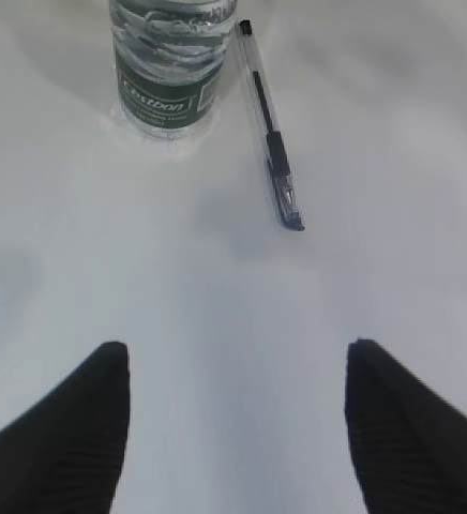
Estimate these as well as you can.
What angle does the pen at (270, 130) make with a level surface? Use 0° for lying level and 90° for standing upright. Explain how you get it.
Ends: lower (294, 232); upper (244, 20)
Axis, upper to lower (right, down, forward): x=0.20, y=0.96, z=-0.20
Up: x=0.15, y=-0.18, z=-0.97
Result: 3°

